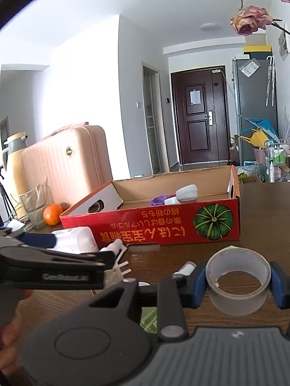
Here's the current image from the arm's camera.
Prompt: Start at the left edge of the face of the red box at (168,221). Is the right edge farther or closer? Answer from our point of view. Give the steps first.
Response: Normal (right, down, forward): (-0.31, 0.38, -0.87)
Result: Closer.

